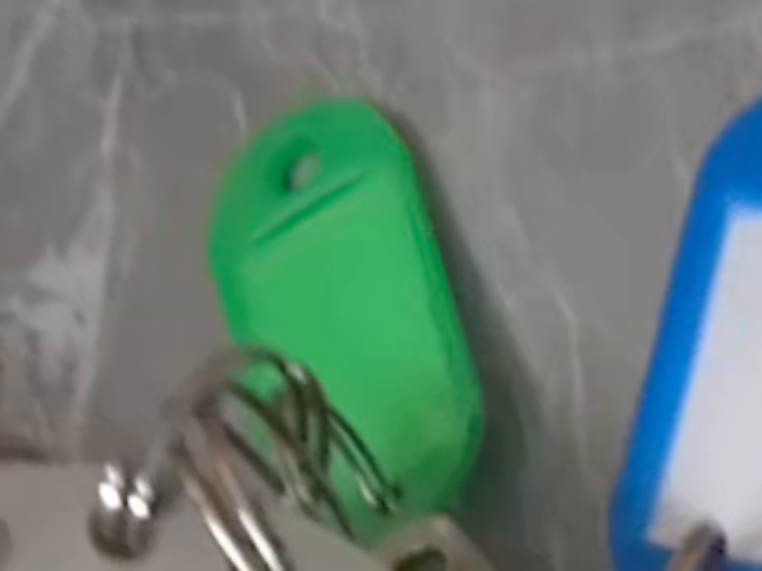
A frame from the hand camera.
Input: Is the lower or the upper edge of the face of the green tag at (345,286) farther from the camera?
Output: the upper edge
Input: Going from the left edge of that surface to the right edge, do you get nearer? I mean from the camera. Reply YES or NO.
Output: YES
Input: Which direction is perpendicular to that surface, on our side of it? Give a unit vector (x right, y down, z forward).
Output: (-0.63, -0.50, -0.59)
